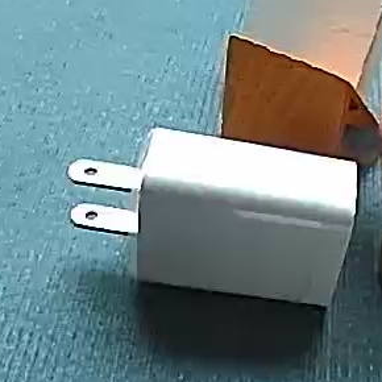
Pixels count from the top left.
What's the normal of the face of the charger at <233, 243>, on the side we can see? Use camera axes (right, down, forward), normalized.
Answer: [-0.13, 0.61, -0.78]
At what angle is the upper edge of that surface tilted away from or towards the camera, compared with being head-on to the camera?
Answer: Towards by 41°
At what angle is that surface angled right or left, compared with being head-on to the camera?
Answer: Left by 7°
